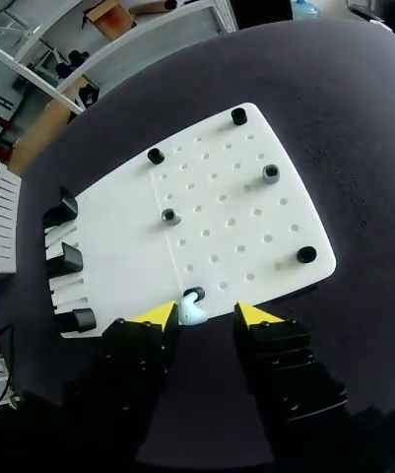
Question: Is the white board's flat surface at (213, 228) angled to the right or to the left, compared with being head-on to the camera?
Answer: Left

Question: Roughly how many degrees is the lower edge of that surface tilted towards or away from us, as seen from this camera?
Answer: Towards by 11 deg

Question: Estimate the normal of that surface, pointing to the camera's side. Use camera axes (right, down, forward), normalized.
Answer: (-0.34, -0.15, -0.93)

